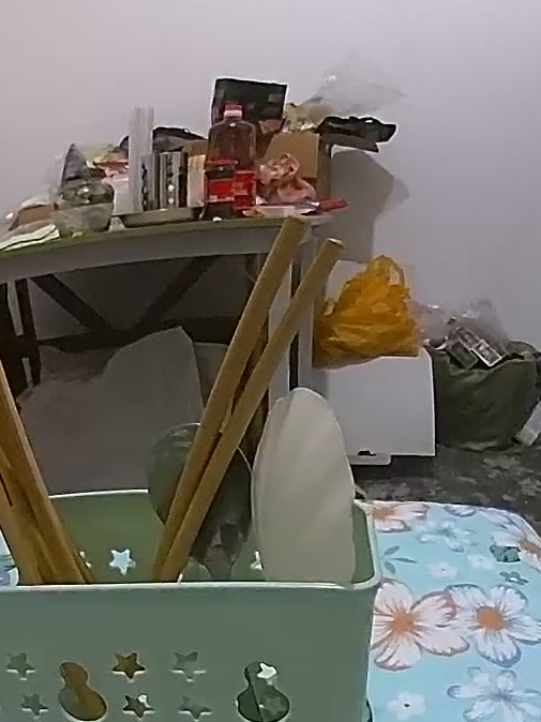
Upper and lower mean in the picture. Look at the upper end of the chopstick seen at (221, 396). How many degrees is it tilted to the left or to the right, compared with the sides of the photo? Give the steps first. Ends: upper (299, 218); lower (156, 581)
Result: 22 degrees right
